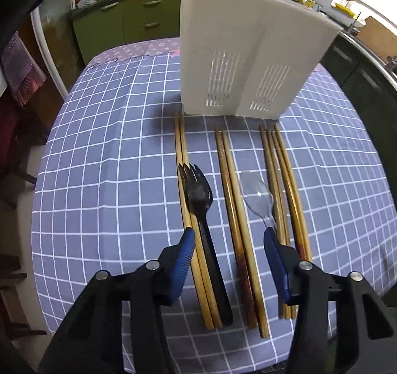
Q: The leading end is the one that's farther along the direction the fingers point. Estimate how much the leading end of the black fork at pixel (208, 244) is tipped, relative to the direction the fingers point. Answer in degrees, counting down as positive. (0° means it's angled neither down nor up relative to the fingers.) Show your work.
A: Ends: upper (193, 161); lower (228, 325)
Axis, lower to upper (right, down, forward): [-0.17, -0.93, 0.32]
Fingers: [0.15, -0.26, 0.95]
Result: -58
